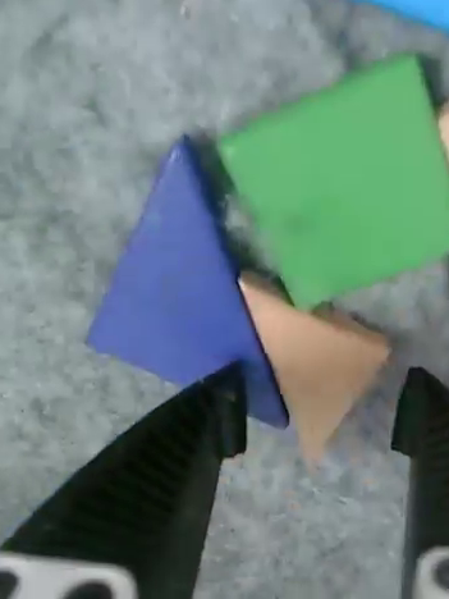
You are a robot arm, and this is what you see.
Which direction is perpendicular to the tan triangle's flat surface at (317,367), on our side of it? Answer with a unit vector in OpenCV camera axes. (-0.11, 0.50, -0.86)
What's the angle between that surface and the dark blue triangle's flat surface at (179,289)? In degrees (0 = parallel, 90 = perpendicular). 1°
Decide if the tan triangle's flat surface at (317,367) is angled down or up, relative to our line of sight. Down
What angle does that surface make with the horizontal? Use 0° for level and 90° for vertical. 2°
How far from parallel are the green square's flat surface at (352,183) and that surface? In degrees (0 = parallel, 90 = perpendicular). 1°
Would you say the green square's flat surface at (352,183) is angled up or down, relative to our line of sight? Down
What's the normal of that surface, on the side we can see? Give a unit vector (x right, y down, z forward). (-0.11, 0.49, -0.87)
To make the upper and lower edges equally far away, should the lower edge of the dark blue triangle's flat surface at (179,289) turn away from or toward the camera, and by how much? Turn it toward the camera by 29°
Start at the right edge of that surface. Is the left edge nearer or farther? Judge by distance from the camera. Farther
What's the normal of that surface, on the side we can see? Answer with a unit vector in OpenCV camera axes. (-0.13, 0.49, -0.86)
